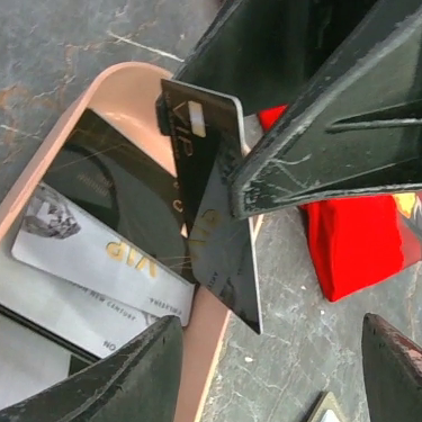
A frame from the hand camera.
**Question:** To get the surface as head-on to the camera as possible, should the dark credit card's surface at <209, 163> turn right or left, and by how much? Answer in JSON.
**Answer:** {"turn": "right", "degrees": 59}

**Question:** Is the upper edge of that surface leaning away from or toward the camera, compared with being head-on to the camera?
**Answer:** Toward

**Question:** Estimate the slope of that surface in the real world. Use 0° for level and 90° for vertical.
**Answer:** 76 degrees

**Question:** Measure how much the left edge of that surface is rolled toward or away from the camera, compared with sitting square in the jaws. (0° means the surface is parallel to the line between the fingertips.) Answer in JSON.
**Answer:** {"direction": "away", "degrees": 50}

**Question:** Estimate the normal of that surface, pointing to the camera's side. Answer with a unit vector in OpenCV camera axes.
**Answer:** [-0.84, 0.26, -0.48]

